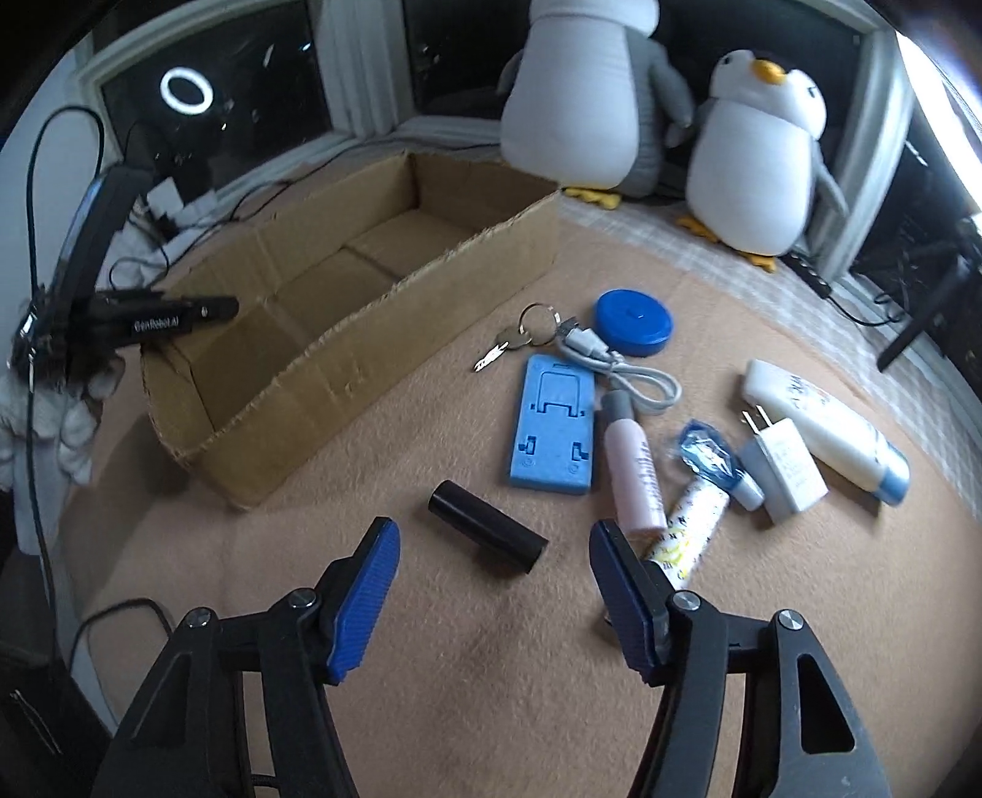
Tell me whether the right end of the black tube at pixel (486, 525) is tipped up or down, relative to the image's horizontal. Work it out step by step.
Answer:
Ends: right (539, 559); left (433, 490)
Result: down
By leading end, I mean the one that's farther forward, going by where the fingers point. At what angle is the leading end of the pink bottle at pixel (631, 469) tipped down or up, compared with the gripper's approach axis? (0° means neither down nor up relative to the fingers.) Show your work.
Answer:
Ends: upper (610, 390); lower (647, 548)
Axis, lower to upper (right, down, forward): [-0.03, -0.78, 0.62]
Fingers: [0.00, -0.19, 0.98]
Result: 41° up
